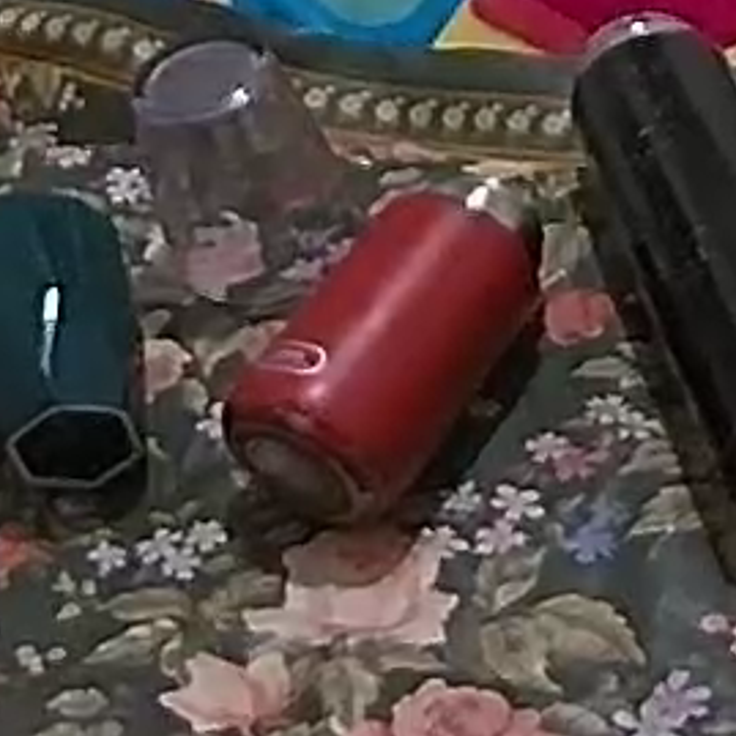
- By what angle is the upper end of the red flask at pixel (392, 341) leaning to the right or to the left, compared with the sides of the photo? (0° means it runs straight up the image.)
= to the right by 36°
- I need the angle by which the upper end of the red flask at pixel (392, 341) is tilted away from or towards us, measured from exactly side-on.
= away from us by 32°
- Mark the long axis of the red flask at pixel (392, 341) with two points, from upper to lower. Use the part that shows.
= (507, 182) and (275, 497)
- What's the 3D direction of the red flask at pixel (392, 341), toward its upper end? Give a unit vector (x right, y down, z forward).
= x=0.50, y=-0.70, z=0.51
